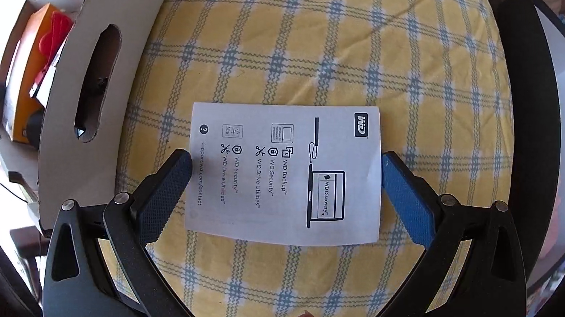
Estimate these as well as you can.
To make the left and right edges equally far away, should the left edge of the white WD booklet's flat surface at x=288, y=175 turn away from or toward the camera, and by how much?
Turn it toward the camera by 2°
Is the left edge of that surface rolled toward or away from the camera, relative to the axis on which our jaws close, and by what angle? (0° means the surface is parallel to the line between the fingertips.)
Away from the camera by 4°
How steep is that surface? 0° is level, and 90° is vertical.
1°
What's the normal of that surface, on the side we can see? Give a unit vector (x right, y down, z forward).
x=-0.07, y=0.01, z=-1.00
